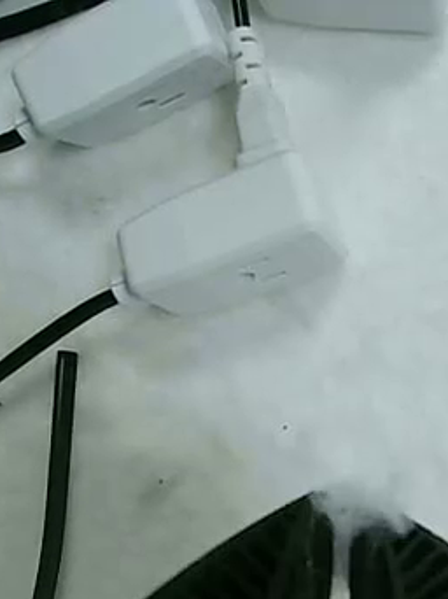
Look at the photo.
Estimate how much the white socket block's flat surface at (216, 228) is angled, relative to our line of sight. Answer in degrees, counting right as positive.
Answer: -23
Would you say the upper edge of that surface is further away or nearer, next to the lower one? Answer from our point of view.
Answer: Further away.
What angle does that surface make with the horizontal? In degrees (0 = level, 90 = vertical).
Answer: 1 degree.
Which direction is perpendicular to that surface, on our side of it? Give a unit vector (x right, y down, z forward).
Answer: x=-0.37, y=-0.17, z=-0.92
